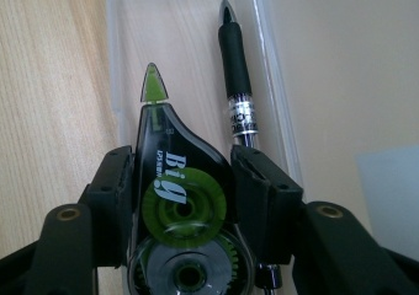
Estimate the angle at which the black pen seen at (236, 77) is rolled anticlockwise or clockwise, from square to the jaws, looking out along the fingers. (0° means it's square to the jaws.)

6 degrees anticlockwise

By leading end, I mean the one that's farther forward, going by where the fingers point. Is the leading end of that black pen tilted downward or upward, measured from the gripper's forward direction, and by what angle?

60 degrees up

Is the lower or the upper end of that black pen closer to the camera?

lower

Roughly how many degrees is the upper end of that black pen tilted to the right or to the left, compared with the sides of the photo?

9 degrees left

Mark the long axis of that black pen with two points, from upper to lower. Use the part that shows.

(223, 0) and (248, 147)

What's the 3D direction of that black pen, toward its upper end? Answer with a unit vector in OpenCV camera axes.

x=-0.13, y=-0.97, z=0.19

